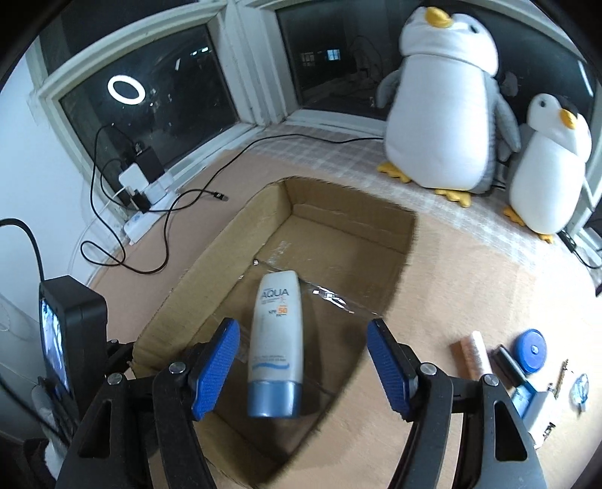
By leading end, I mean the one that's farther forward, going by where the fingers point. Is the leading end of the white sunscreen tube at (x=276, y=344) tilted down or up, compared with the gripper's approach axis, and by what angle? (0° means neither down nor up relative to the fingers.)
up by 33°
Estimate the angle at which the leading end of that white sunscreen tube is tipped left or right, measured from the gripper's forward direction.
0°
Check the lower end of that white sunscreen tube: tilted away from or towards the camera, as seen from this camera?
towards
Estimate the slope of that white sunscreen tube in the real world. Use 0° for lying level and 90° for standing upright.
8°
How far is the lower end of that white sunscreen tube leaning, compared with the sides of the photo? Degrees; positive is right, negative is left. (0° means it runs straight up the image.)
-3
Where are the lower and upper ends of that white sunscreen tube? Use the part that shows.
(x=272, y=418) and (x=281, y=270)
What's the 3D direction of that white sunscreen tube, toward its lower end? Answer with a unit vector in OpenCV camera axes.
[-0.01, 0.69, -0.73]
